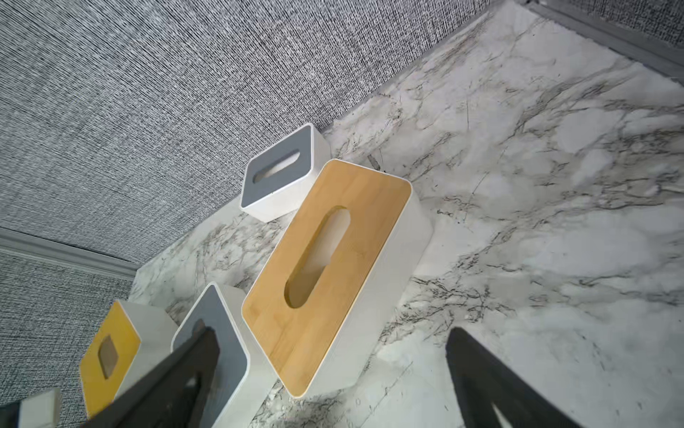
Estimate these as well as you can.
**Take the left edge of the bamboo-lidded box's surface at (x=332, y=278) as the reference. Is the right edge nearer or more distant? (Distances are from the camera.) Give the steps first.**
Normal (right, down, forward): (-0.49, -0.43, -0.76)
Result: Nearer

